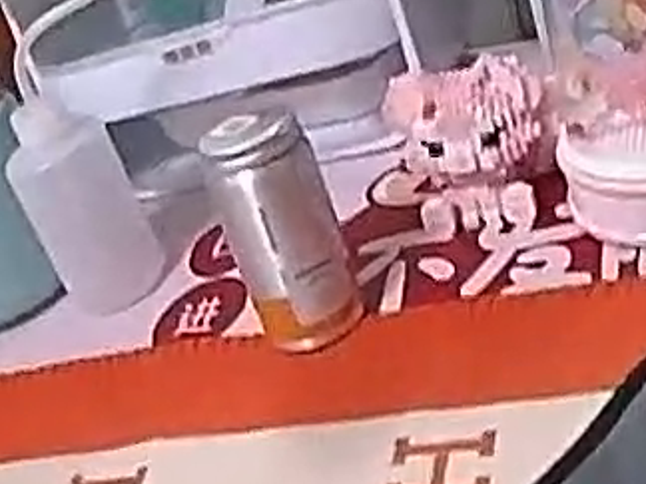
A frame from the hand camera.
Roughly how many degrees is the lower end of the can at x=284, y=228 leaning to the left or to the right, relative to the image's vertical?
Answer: right by 18 degrees
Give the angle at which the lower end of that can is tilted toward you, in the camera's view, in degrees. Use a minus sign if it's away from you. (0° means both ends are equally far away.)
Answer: -22
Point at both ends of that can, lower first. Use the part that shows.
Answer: x=324, y=346 and x=246, y=111
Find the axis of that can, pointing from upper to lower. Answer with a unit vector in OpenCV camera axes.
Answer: [0.29, 0.87, 0.39]
